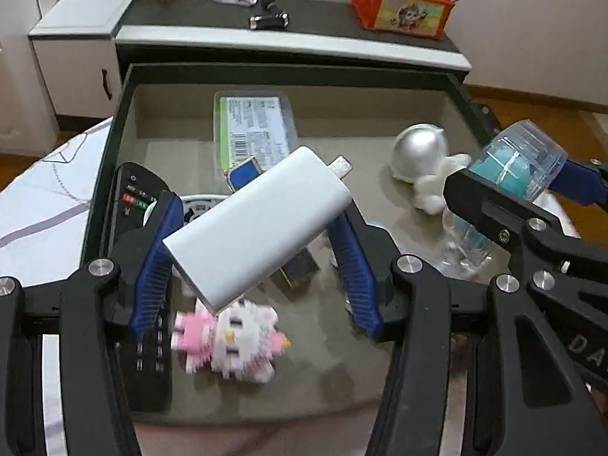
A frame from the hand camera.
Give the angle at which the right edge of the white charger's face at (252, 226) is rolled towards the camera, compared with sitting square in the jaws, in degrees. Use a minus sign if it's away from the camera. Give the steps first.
Normal (right, down, forward): x=0.26, y=-0.27, z=-0.93
Line between the fingertips: x=0.99, y=-0.02, z=0.16
Result: -6

